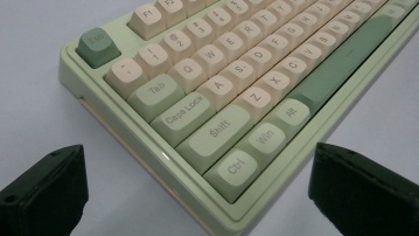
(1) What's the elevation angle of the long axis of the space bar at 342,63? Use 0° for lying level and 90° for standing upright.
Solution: 1 deg
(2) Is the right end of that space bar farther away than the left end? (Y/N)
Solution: Y
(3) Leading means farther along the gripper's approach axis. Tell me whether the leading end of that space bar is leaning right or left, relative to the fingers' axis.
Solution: right
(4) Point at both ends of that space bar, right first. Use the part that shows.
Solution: 398,7 and 299,105
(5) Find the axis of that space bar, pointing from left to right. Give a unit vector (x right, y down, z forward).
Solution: x=0.65, y=-0.53, z=0.54
